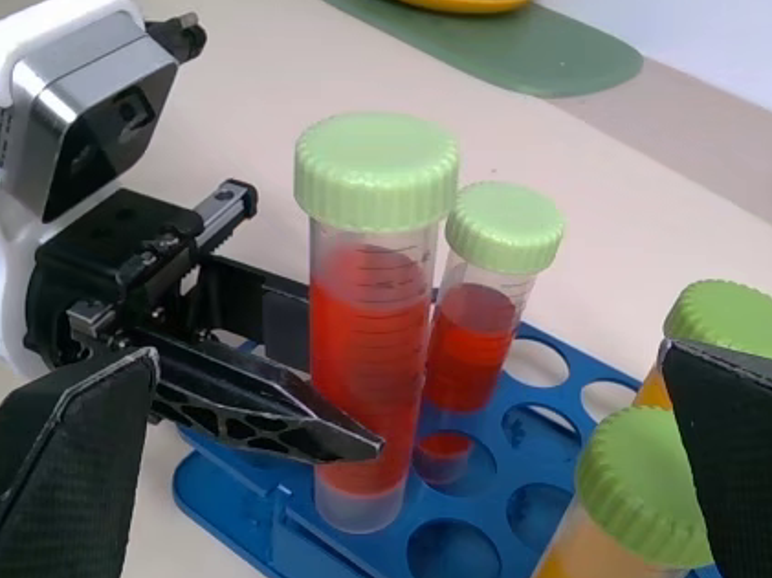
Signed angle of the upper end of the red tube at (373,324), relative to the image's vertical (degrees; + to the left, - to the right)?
1
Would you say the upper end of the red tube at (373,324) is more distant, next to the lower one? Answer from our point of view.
Nope.
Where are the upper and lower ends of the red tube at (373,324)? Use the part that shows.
(371,114) and (376,533)
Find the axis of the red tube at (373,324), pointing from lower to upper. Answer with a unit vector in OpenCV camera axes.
x=0.00, y=-0.78, z=-0.62
